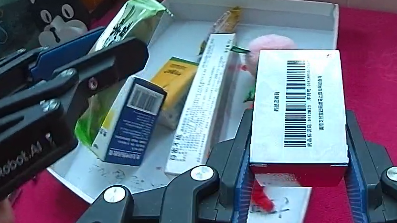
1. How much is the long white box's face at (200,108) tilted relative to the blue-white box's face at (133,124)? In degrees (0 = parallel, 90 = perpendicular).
90 degrees.
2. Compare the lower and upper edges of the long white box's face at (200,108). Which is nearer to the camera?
Lower.
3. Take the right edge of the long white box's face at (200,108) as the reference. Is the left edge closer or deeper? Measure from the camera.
Deeper.
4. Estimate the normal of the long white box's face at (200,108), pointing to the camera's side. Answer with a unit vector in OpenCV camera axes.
(-0.26, -0.63, -0.73)
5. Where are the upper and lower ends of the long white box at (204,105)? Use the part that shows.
(229,31) and (182,179)
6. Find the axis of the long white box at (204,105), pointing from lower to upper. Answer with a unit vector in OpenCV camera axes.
(0.26, -0.75, 0.61)
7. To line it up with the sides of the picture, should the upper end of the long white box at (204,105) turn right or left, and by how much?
Turn it 18 degrees left.
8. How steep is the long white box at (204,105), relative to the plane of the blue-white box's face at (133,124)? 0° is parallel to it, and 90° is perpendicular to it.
25 degrees.
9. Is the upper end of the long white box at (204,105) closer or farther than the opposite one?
Farther.
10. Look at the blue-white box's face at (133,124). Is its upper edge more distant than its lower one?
No.
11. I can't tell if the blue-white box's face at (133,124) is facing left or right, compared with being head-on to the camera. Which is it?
Right.
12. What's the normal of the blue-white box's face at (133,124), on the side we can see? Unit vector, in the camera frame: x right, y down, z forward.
(0.74, 0.36, -0.57)
